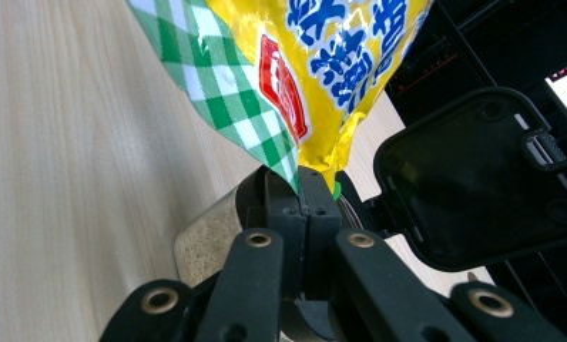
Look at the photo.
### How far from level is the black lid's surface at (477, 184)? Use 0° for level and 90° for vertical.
84 deg

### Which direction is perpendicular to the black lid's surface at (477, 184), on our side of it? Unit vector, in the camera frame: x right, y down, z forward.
[-0.59, -0.01, -0.80]

